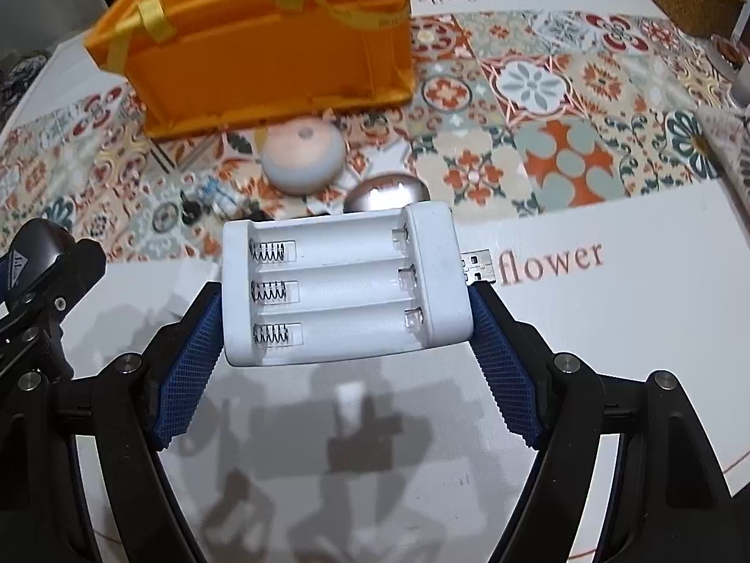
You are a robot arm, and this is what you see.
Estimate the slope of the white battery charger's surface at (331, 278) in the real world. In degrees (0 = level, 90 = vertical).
9°.
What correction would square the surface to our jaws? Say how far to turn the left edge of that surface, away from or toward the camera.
0°.
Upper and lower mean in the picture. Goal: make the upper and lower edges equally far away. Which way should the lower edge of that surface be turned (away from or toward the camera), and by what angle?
Turn it 18° away from the camera.
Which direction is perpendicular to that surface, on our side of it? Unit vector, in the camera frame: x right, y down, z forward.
(0.07, -0.30, -0.95)
